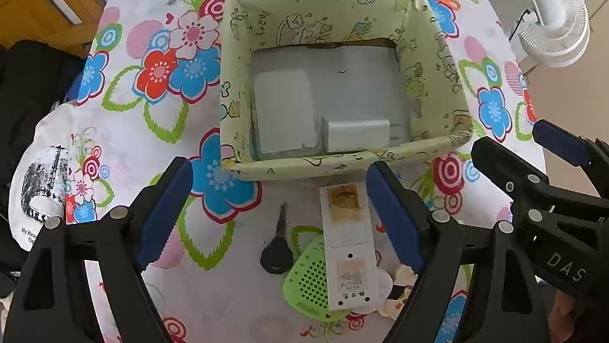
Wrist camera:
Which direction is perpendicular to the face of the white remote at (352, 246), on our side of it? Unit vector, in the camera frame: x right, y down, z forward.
[-0.06, -0.34, -0.94]
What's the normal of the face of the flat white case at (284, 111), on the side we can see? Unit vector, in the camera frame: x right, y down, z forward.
[0.02, -0.08, -1.00]
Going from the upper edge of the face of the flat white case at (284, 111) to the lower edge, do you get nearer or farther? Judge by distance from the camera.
Nearer
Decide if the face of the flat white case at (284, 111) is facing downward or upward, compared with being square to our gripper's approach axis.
Up
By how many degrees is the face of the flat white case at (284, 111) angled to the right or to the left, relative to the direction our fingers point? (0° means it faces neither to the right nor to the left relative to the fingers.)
Left by 7°
